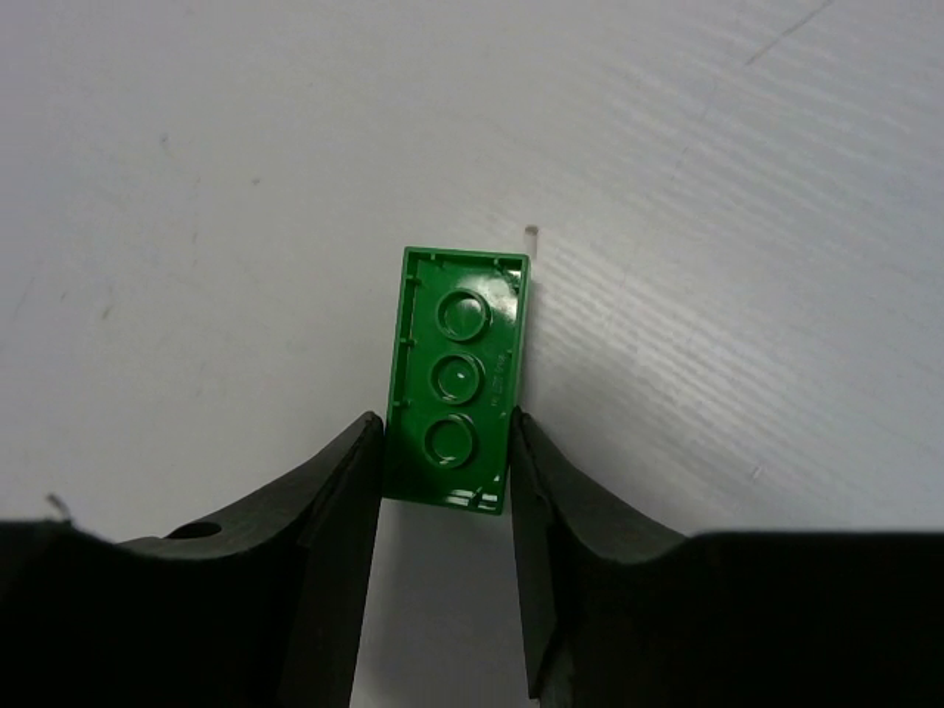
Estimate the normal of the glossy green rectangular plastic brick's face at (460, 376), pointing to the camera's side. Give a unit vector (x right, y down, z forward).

(-0.17, -0.08, -0.98)

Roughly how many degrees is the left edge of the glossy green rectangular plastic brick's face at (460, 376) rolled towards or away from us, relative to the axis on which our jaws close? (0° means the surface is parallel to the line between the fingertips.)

10 degrees away

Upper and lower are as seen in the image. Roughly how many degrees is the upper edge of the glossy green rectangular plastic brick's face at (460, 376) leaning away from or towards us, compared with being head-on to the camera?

3 degrees away

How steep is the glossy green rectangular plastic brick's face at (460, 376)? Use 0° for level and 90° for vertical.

1 degree

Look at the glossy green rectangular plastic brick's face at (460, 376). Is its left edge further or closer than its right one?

further

